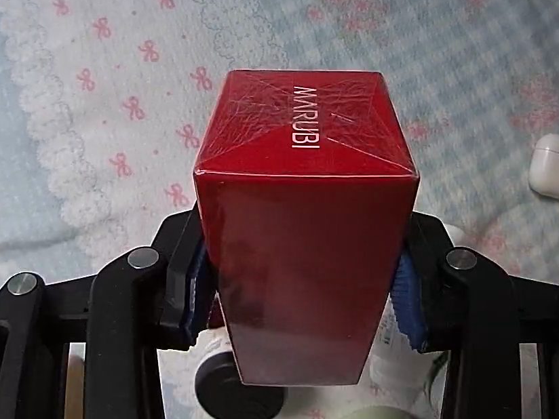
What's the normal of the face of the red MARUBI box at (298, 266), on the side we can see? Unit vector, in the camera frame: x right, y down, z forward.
(-0.05, 0.69, -0.72)
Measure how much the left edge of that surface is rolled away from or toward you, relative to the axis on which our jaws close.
Away by 1°
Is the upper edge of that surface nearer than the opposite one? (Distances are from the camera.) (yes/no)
Yes
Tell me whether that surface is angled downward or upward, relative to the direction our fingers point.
Down
